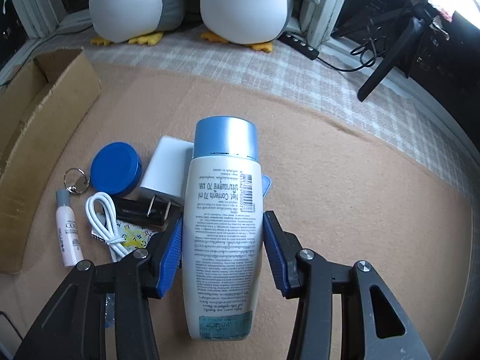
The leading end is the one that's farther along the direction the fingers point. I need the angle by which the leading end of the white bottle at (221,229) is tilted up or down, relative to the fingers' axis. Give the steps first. Ends: upper (225,116); lower (217,340)
Axis, lower to upper (right, down, forward): (0.01, -0.97, 0.22)
Fingers: (-0.08, -0.33, 0.94)
Result: up by 58 degrees
